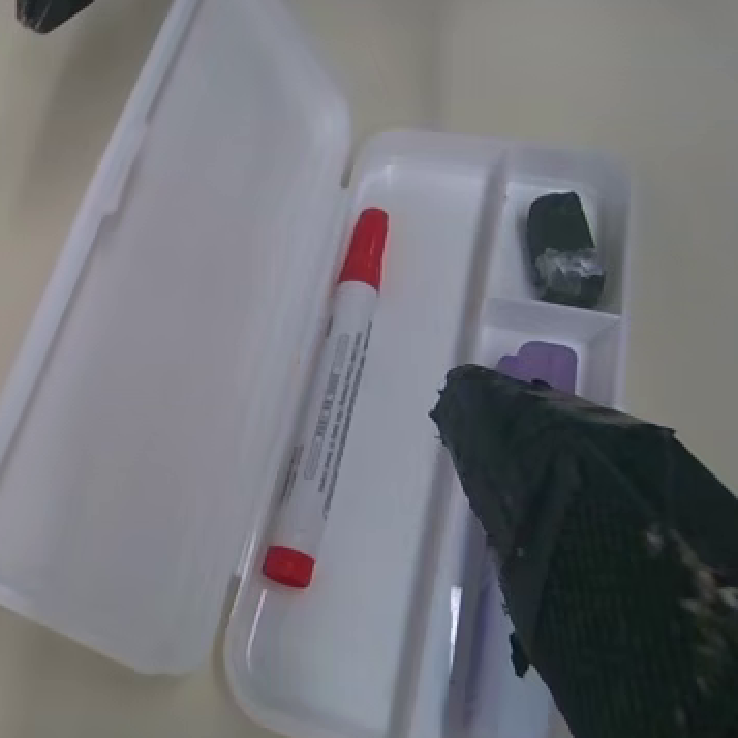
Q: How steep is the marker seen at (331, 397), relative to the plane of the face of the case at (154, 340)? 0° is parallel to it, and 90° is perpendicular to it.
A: 1°
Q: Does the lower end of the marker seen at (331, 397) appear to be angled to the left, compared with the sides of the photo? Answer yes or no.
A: yes
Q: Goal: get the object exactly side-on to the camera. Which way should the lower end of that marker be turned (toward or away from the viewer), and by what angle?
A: turn it away from the viewer by 24°
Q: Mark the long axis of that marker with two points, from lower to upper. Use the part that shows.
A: (286, 585) and (376, 209)
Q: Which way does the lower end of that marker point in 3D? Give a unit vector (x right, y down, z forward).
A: [-0.19, 0.88, -0.43]
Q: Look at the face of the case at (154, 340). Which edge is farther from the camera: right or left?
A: right
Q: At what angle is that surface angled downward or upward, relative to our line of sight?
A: up by 2°
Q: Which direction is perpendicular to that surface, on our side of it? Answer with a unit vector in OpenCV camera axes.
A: [0.90, 0.00, -0.44]
